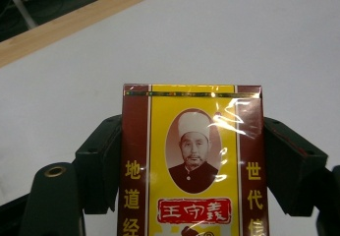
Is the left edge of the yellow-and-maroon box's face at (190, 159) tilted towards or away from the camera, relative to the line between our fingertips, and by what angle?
0°.
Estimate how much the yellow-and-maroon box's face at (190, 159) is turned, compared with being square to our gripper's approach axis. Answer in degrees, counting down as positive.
-27
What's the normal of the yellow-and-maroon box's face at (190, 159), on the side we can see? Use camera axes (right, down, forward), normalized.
(0.00, -0.16, -0.99)
